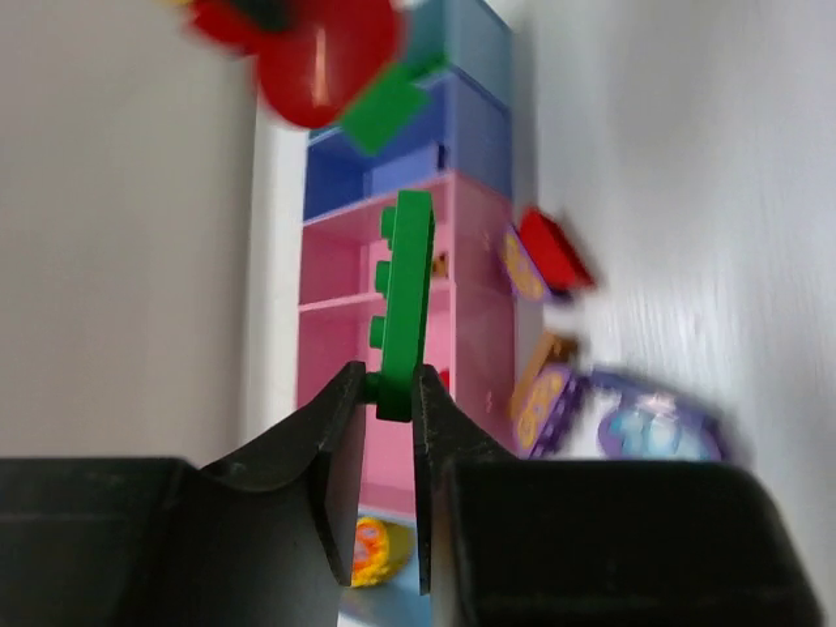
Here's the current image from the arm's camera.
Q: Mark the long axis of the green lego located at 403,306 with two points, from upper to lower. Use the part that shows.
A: 417,191 and 389,420
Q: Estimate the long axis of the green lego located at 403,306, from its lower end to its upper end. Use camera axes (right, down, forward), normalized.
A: x=0.12, y=-0.99, z=0.09
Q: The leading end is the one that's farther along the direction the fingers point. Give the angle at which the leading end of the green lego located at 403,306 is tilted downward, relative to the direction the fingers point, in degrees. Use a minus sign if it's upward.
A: -35
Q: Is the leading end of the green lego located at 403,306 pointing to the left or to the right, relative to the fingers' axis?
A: Right
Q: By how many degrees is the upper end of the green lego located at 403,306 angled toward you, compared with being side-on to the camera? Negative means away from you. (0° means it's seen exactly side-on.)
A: -6
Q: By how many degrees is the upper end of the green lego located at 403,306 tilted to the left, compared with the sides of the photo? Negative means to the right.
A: -7
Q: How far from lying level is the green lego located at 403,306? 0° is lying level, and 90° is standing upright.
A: 1 deg
